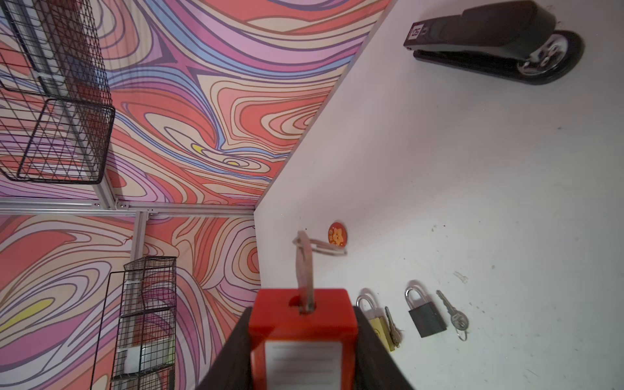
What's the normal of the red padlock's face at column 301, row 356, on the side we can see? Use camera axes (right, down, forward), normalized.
x=0.06, y=0.16, z=-0.99

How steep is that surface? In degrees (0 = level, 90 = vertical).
62 degrees

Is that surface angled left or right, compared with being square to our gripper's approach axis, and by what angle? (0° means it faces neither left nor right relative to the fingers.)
Left by 1 degree

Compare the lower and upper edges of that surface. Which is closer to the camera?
Upper

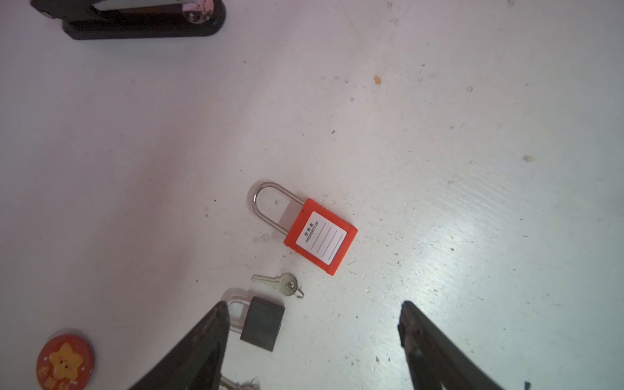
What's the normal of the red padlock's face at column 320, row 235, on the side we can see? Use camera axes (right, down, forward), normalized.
x=-0.08, y=-0.03, z=-1.00

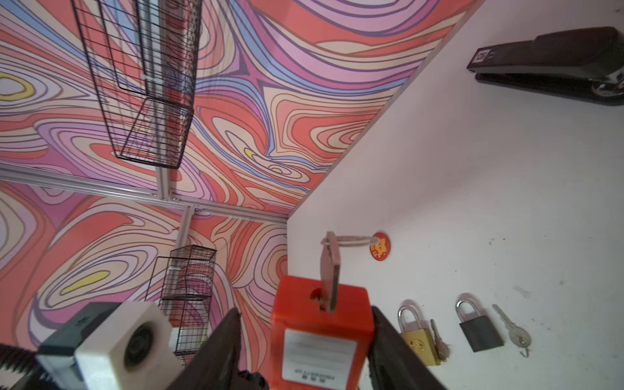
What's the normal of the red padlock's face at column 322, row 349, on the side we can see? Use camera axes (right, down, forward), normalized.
x=-0.03, y=0.31, z=-0.95

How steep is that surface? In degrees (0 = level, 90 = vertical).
68 degrees

